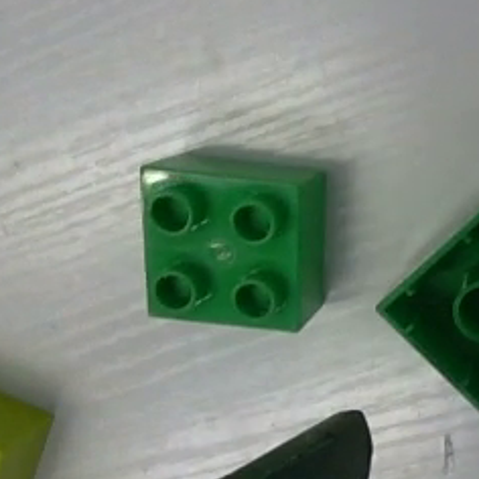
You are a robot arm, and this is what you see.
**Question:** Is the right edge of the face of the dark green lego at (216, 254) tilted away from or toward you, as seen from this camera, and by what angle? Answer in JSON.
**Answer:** {"direction": "toward", "degrees": 22}

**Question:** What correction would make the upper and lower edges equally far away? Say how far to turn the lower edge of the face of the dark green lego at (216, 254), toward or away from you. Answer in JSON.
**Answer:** {"turn": "toward", "degrees": 16}

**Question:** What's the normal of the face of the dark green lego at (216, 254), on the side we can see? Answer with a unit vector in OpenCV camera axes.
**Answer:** [-0.34, 0.24, -0.91]

